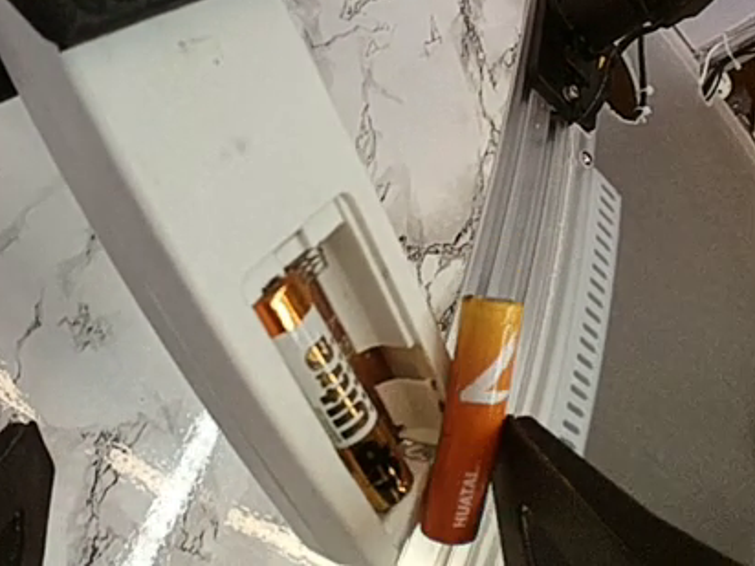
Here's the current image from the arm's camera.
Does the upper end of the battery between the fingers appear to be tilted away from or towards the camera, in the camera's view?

towards

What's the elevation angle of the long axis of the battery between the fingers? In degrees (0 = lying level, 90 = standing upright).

14°

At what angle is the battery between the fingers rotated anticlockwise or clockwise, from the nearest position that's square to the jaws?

26° anticlockwise

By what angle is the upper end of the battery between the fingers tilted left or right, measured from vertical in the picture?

30° left

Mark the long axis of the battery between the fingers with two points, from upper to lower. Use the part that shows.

[272, 280] and [400, 502]

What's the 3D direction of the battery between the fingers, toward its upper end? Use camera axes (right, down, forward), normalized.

x=-0.40, y=-0.81, z=-0.43

